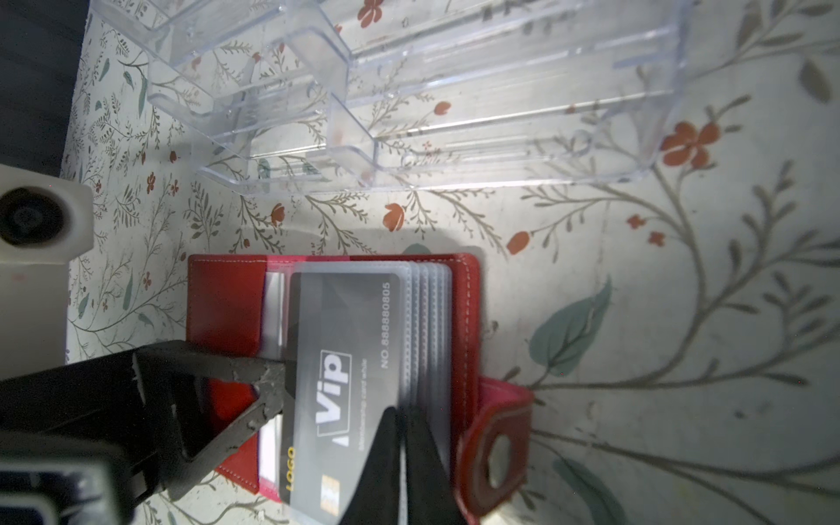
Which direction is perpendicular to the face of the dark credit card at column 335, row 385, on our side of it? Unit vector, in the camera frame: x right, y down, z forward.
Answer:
[-0.44, -0.05, -0.90]
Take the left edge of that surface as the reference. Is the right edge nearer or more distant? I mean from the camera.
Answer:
Nearer
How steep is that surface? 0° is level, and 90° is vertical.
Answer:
2 degrees
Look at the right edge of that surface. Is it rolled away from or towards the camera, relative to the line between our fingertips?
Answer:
Towards
